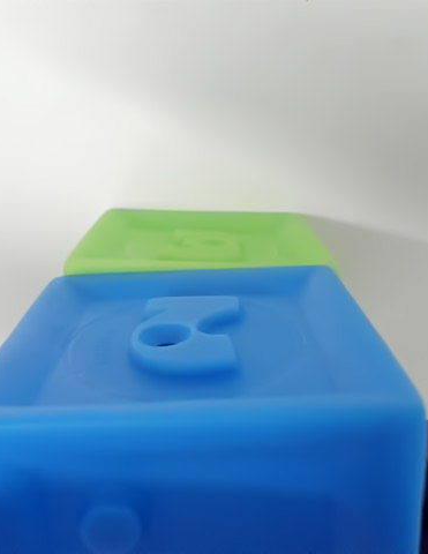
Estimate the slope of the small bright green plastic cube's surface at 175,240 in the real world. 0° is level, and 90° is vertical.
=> 86 deg
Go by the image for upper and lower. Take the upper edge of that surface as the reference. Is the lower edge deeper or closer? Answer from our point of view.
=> closer
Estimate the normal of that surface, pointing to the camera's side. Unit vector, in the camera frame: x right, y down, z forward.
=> [0.08, -0.94, -0.33]
